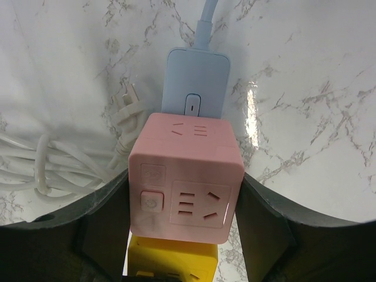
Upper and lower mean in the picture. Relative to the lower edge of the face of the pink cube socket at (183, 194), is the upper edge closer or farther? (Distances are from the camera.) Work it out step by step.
Normal (right, down, forward): x=-0.04, y=0.37, z=-0.93
Result: Closer
